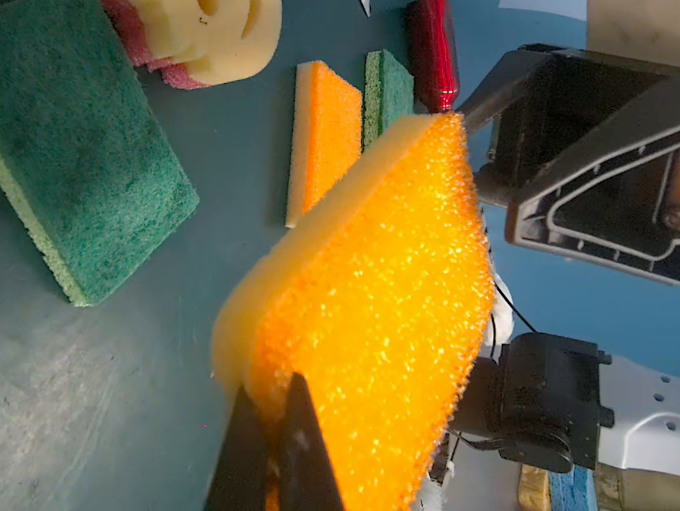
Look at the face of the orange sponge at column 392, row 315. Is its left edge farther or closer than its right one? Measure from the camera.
Closer

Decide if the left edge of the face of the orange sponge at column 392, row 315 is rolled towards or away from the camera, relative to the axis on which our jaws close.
Towards

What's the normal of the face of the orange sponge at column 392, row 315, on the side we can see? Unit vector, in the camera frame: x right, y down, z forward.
[0.80, 0.05, -0.60]

